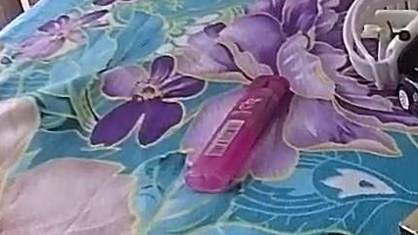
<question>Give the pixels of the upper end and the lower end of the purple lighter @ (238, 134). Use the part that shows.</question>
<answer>(278, 74) and (200, 195)</answer>
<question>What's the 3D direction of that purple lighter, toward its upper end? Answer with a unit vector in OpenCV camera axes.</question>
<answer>(0.42, -0.59, 0.69)</answer>
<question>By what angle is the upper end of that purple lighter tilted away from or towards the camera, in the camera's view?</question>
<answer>Away from the camera by 45 degrees.</answer>
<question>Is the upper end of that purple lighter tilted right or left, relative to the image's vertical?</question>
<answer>Right.</answer>
